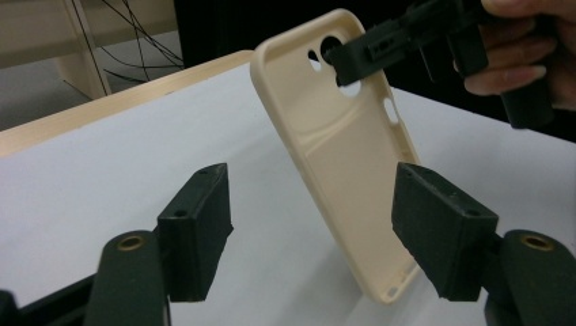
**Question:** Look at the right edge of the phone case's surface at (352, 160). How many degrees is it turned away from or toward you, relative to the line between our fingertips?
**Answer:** away from me by 31 degrees

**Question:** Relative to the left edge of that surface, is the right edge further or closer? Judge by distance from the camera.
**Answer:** further

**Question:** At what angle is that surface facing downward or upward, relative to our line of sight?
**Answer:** upward by 1 degree

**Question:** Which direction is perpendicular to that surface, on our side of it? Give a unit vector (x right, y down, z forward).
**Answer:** (0.52, 0.00, -0.85)

